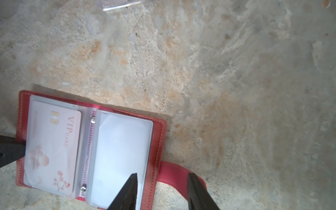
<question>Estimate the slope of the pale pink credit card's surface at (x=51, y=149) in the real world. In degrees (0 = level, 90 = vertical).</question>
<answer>2 degrees</answer>
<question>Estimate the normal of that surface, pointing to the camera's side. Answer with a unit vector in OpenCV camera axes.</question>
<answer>x=-0.02, y=0.02, z=-1.00</answer>
